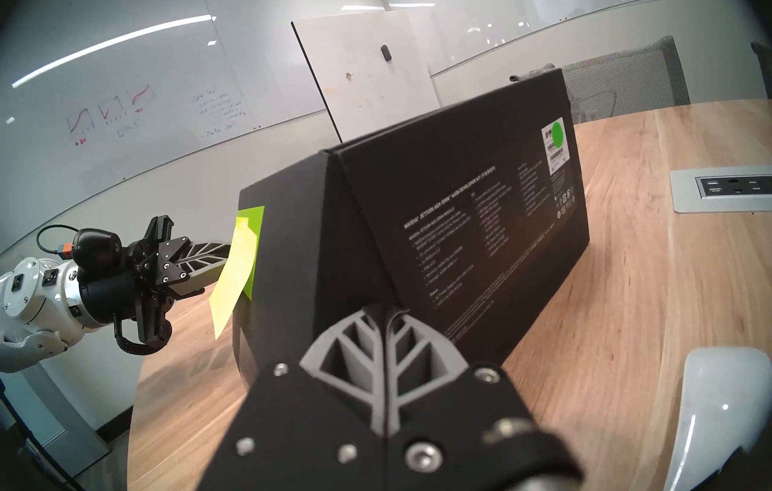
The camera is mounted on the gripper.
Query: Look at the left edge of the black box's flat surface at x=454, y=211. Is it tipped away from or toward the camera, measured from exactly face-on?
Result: Toward.
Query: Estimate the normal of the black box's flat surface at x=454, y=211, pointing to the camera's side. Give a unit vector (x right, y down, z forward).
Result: (0.55, 0.07, -0.83)
